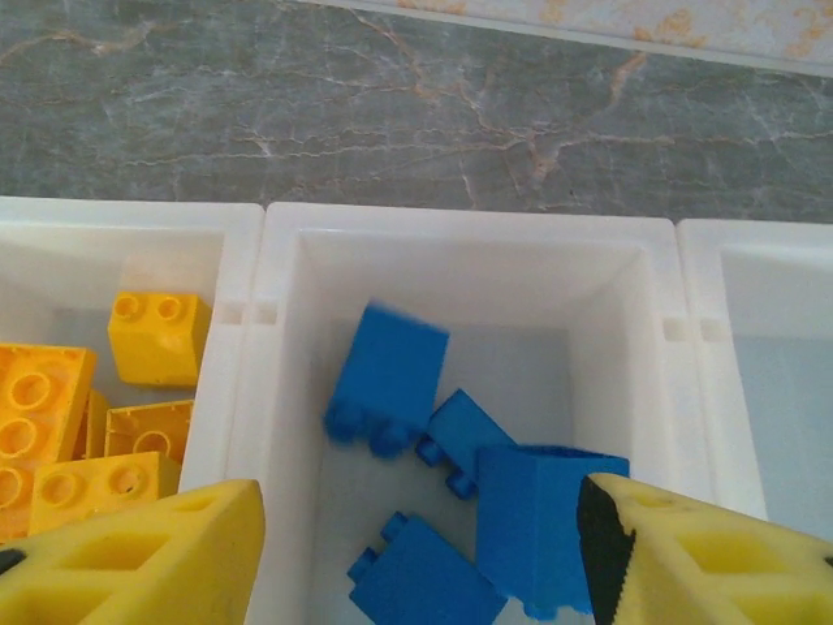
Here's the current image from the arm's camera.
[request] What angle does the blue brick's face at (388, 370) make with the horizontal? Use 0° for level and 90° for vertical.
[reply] 5°.
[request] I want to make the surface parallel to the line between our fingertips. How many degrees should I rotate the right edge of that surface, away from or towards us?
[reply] Turn it towards us by 5°.
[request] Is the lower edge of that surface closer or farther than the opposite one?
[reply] Closer.
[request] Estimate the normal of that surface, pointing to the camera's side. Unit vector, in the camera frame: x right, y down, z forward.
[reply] (0.07, -0.44, -0.90)
